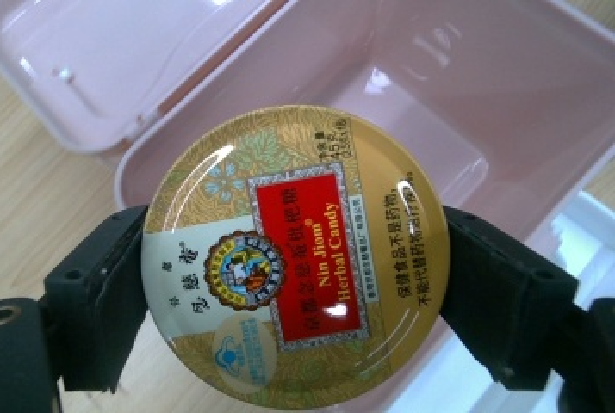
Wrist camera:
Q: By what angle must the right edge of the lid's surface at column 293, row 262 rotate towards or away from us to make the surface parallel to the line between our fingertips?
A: Turn it away from us by 1 degree
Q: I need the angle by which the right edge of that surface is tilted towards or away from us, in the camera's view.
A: Away by 5 degrees
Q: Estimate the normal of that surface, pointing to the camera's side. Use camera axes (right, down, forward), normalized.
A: [0.13, 0.01, -0.99]
